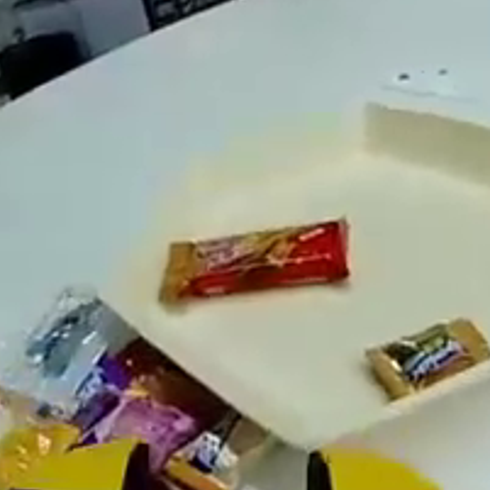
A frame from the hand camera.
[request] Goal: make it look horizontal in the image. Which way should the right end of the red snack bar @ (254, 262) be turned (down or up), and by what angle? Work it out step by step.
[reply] Ends: right (350, 246); left (158, 277)
Result: Turn it down by 9 degrees
